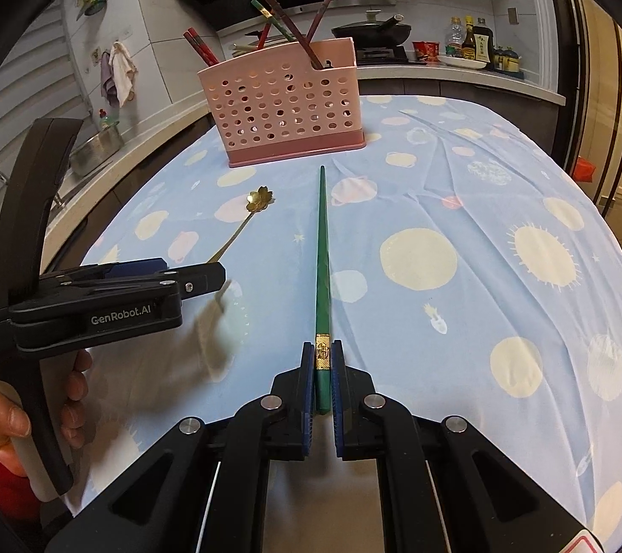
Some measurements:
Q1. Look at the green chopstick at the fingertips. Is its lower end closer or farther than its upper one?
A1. closer

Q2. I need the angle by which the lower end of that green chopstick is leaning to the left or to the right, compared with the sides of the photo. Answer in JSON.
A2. {"direction": "none", "degrees": 0}

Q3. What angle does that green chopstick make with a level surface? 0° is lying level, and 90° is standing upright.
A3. 3 degrees

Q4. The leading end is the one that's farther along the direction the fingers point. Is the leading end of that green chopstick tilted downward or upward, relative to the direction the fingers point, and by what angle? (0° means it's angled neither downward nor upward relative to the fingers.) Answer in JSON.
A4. {"direction": "up", "degrees": 34}

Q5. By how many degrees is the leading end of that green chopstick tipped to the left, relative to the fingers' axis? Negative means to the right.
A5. 0

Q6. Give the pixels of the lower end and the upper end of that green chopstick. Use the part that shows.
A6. column 323, row 414 and column 322, row 166

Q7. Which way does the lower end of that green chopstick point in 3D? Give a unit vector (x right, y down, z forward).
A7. [-0.03, 0.73, -0.69]

